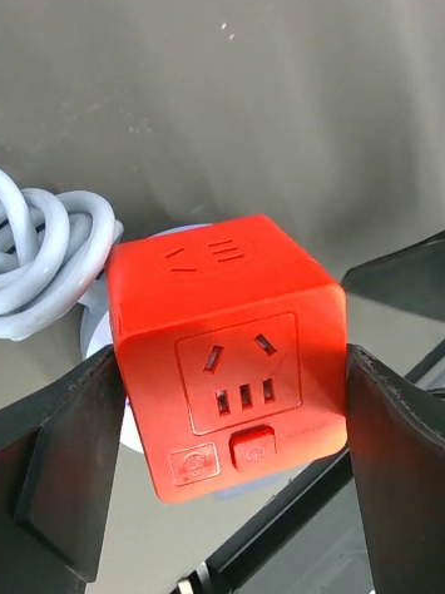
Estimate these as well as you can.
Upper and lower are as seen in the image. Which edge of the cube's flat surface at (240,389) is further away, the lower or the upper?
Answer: The lower edge.
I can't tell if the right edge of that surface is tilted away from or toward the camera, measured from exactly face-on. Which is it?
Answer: Away from the camera.
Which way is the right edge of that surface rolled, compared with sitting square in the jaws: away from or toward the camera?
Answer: Away from the camera.
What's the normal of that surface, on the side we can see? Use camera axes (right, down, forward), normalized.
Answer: (0.24, 0.41, -0.88)
